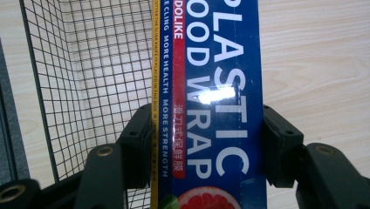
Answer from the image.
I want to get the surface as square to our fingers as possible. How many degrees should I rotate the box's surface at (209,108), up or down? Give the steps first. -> Normal (right, down, forward): x=0.14, y=-0.15, z=-0.98
Fingers: x=0.00, y=-0.30, z=0.95
Result: turn it down by 26°
